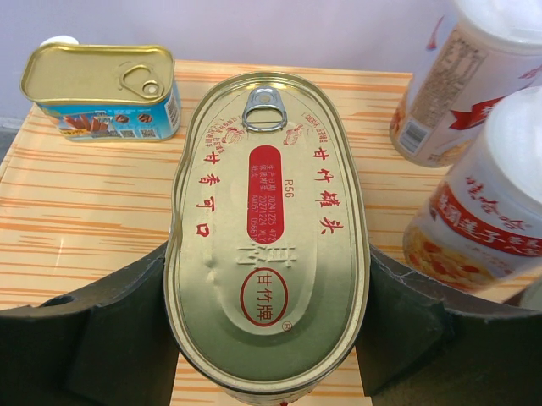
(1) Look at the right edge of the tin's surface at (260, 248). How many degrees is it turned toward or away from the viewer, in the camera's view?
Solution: 0°
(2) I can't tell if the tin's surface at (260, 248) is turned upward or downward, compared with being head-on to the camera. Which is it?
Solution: upward
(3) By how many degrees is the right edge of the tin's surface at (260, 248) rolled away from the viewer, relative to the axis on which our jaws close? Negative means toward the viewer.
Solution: 1
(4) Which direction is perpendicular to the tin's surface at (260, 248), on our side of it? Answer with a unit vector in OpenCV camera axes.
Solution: [0.03, -0.50, -0.87]
